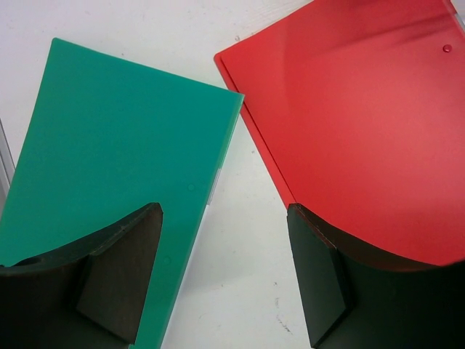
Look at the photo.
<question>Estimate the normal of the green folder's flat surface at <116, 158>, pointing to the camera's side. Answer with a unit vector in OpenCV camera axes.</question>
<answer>x=-0.12, y=-0.01, z=-0.99</answer>
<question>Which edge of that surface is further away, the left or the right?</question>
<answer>The left edge</answer>
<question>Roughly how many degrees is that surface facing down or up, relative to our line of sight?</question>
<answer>Up by 4 deg</answer>
